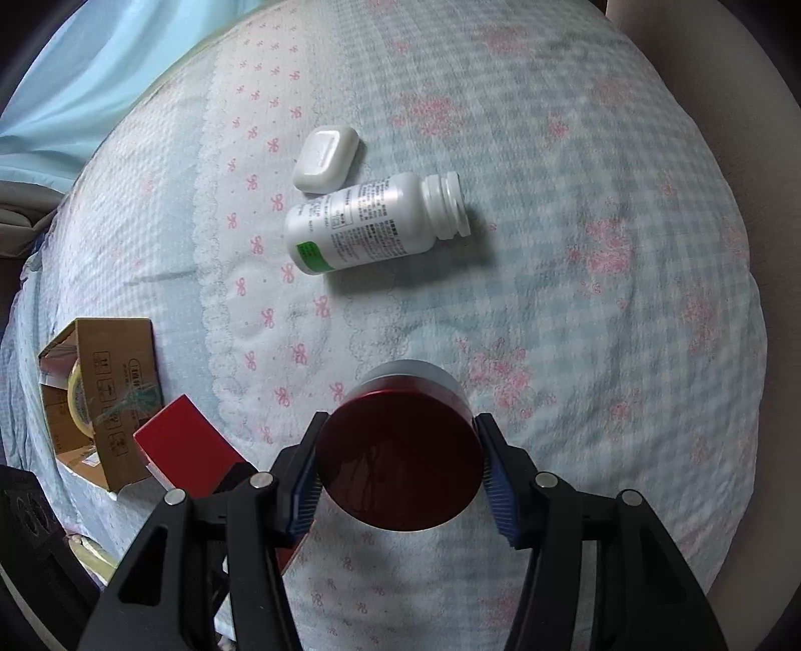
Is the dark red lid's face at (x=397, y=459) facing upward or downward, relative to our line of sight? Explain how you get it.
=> Normal (right, down, forward): [-0.12, 0.09, -0.99]
Result: Down
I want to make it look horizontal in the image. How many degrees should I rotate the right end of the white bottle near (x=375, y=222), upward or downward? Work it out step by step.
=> Ends: right (x=464, y=203); left (x=287, y=248)
Result: Turn it down by 14°
